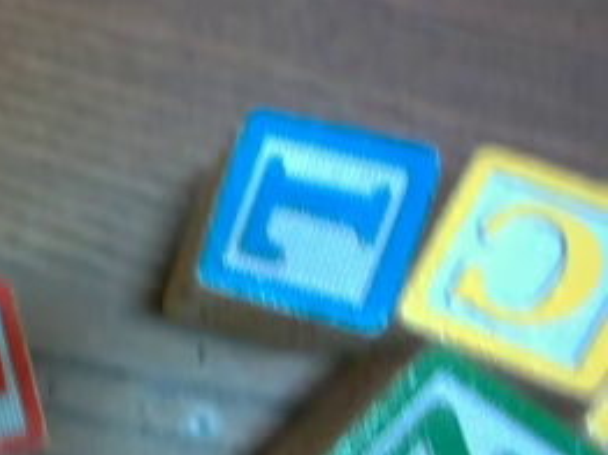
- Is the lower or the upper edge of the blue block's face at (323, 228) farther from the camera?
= The upper edge.
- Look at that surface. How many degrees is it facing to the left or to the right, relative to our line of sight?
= 20° to the right.
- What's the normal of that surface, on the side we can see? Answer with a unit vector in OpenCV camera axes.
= x=0.31, y=-0.26, z=-0.92
